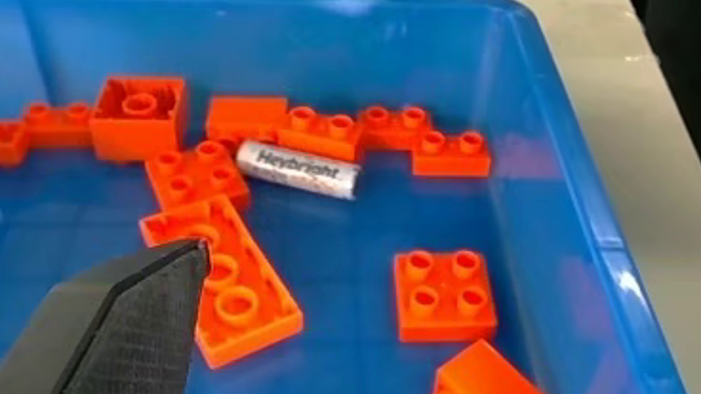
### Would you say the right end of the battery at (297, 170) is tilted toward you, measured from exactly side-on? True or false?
true

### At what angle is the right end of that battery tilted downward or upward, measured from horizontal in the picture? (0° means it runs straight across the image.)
down by 13 deg

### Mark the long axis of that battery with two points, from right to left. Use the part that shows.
(356, 183) and (237, 156)

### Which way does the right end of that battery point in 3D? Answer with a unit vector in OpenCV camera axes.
[0.95, 0.22, -0.22]

